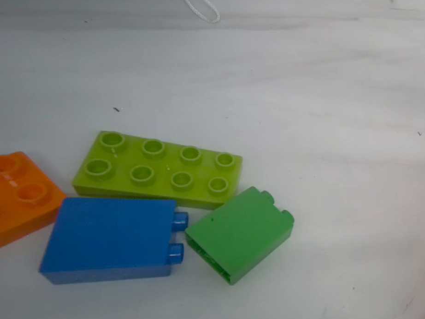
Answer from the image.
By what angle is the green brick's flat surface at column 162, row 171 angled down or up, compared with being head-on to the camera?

up by 34°

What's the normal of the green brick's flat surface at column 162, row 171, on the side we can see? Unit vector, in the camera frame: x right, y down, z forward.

(-0.01, -0.59, -0.81)

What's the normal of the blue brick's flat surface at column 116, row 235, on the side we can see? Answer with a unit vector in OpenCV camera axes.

(0.00, -0.54, -0.84)

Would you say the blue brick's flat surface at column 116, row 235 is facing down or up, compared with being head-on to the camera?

up

